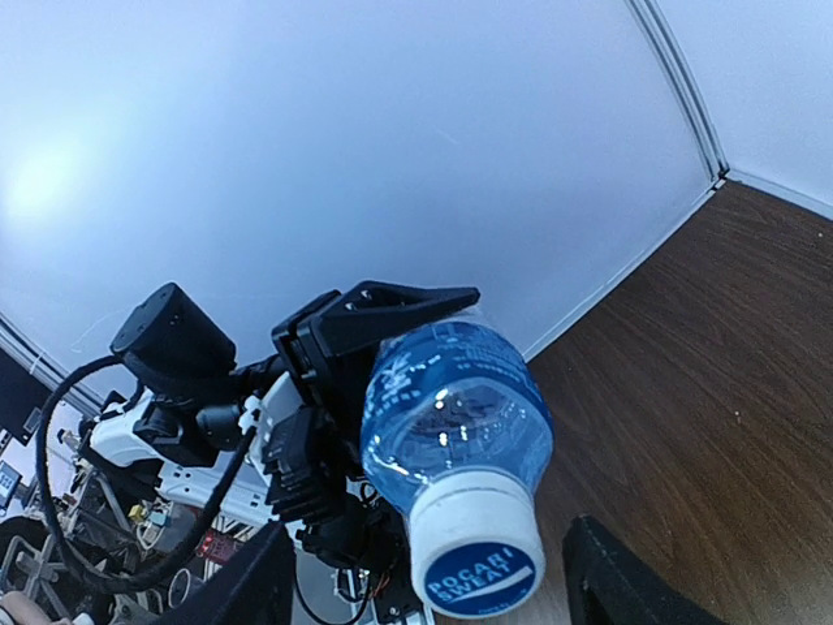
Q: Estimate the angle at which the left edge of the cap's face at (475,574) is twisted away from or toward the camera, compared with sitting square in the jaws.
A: 2 degrees away
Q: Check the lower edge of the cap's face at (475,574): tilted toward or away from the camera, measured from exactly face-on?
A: Away
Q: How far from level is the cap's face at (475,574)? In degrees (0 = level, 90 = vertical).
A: 66 degrees
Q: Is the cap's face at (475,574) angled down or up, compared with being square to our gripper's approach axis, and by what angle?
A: 14 degrees up
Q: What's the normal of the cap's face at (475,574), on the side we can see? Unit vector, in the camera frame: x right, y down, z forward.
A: x=-0.06, y=0.17, z=-0.98
